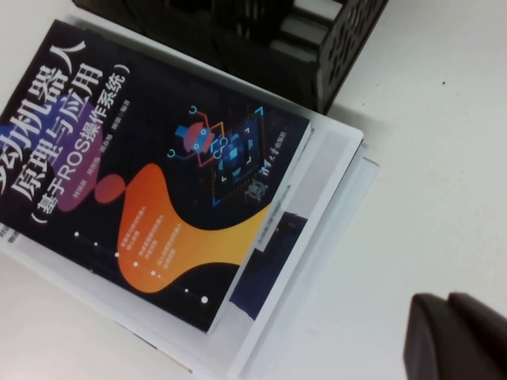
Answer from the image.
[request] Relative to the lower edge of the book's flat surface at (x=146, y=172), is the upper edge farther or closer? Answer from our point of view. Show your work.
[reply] Normal (right, down, forward): (-0.15, -0.27, -0.95)
Result: Farther.
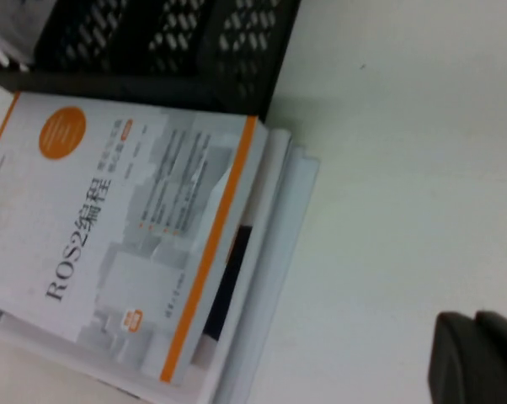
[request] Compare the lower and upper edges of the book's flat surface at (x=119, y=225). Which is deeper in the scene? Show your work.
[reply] Normal (right, down, forward): (-0.42, -0.36, -0.83)
Result: The upper edge.
